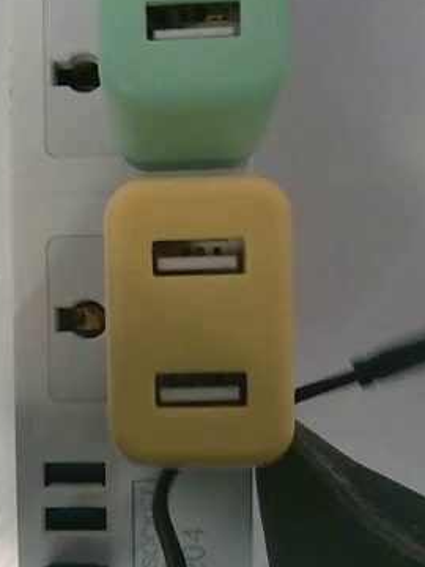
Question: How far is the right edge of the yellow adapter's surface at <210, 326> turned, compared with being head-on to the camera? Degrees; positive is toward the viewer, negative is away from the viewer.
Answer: -5

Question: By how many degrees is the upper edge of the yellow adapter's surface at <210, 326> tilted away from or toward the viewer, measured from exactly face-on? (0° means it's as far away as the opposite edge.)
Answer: 5 degrees toward the viewer.

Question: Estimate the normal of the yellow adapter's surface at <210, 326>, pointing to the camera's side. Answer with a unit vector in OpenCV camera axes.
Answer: (0.09, 0.02, -1.00)

